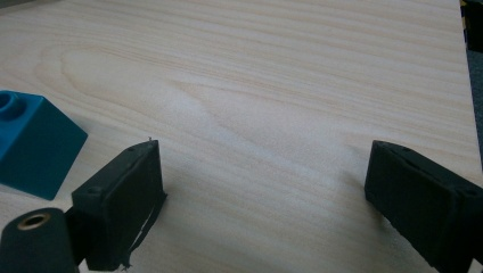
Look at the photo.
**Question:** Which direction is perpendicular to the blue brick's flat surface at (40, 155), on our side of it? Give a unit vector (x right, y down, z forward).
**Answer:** (0.98, 0.17, -0.07)

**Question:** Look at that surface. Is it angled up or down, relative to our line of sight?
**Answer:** down

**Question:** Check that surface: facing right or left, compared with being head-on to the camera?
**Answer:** right

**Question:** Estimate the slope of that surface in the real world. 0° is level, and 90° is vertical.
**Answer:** 88 deg

